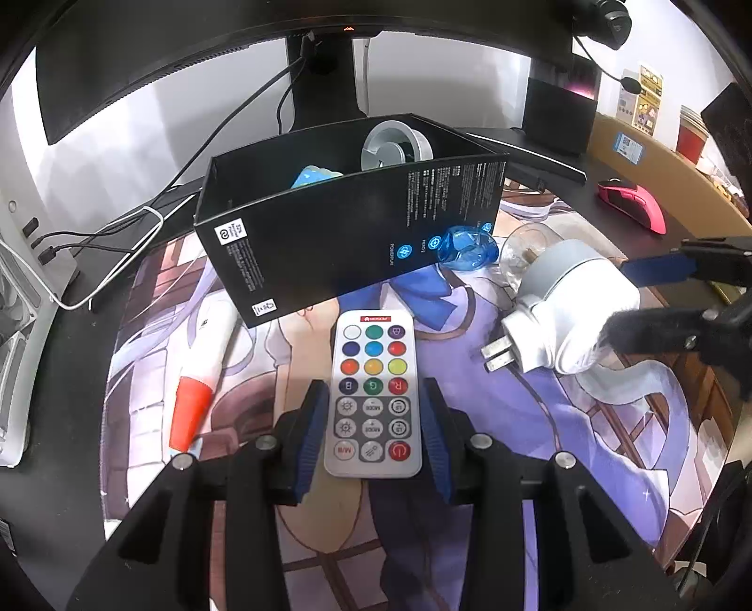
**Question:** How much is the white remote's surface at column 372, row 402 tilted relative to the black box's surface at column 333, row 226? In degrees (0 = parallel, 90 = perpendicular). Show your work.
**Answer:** Normal (right, down, forward): x=-0.02, y=-0.61, z=-0.79
Other normal: x=0.41, y=0.68, z=-0.61
Result: 87°.

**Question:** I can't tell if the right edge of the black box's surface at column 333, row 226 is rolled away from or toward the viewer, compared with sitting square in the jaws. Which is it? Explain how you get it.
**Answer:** Normal (right, down, forward): x=0.41, y=0.68, z=-0.61
Line between the fingertips: x=1.00, y=0.01, z=0.02
Result: Away.

